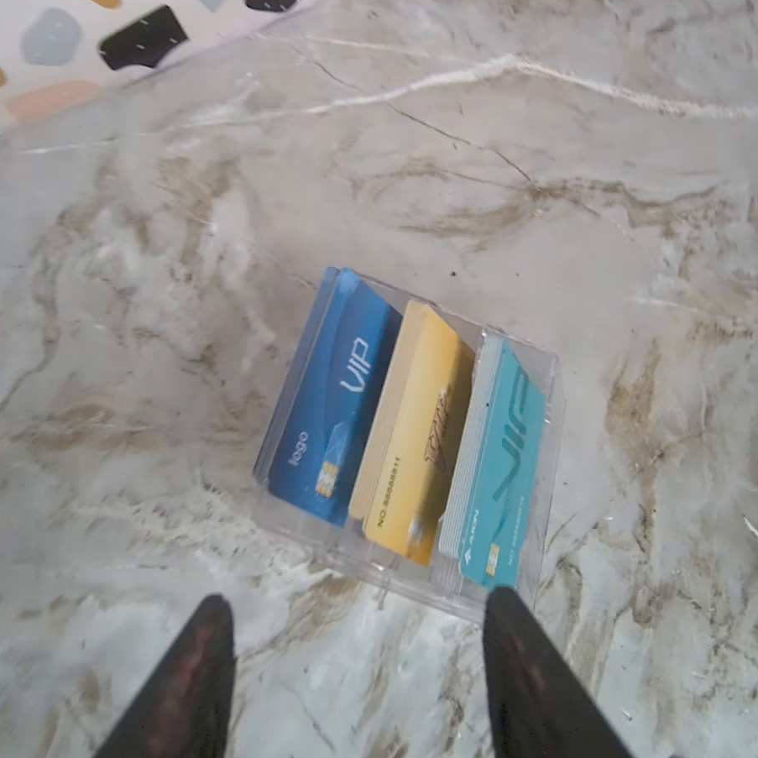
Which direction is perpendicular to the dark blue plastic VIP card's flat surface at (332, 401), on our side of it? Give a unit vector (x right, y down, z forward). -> [0.70, -0.03, -0.71]
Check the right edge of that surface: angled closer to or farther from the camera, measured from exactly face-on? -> Farther.
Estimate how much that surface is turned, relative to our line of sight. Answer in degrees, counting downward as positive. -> 0
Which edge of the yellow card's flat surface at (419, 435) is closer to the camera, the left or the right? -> Left.
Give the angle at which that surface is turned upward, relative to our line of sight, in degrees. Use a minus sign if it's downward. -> 2
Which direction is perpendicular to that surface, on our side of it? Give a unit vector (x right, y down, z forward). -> [0.61, -0.09, -0.79]
